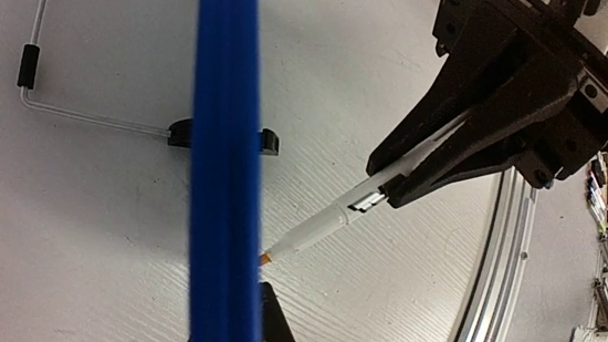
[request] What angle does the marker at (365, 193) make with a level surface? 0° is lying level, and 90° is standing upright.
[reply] 25°
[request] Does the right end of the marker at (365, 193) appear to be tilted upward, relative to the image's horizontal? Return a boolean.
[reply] true
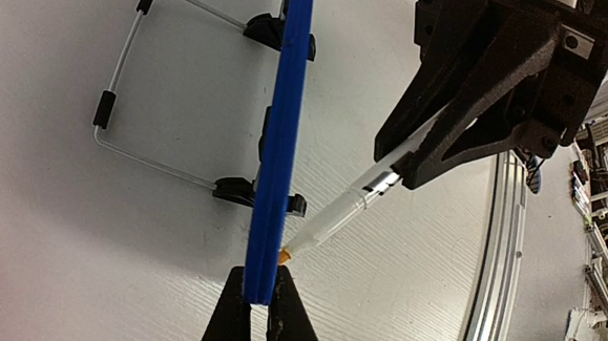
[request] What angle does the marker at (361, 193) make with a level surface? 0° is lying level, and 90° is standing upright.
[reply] 13°
